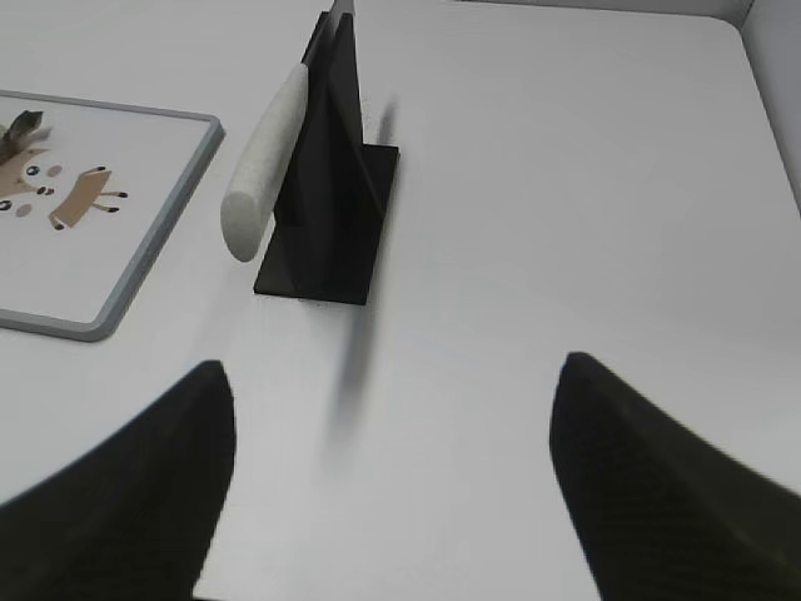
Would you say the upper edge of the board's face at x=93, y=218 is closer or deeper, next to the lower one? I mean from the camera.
Deeper
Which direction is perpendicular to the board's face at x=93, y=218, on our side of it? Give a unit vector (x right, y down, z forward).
(-0.03, -0.57, -0.82)
